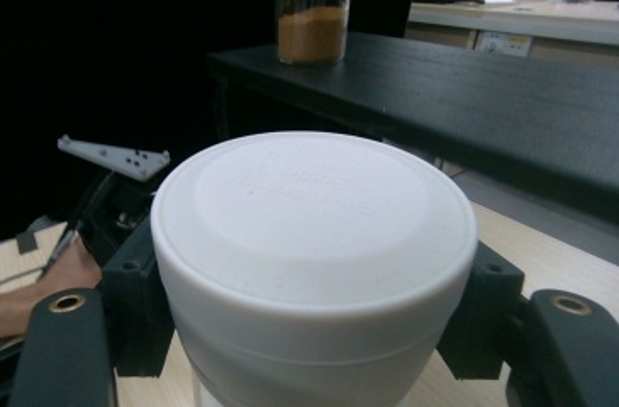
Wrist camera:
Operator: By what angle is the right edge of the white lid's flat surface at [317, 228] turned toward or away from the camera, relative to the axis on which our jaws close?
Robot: 0°
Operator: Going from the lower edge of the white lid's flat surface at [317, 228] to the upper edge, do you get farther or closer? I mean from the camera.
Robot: farther
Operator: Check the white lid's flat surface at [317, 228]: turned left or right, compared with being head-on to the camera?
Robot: right
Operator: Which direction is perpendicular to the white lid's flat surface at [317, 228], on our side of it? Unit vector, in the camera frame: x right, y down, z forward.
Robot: [0.08, -0.80, -0.59]
